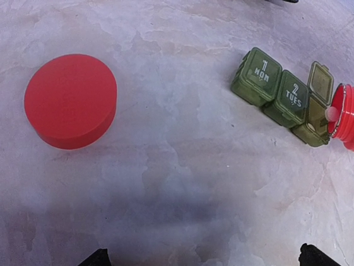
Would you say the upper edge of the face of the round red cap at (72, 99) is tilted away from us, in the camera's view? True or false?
True.
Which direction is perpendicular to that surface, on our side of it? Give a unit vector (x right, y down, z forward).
[0.29, -0.36, -0.89]
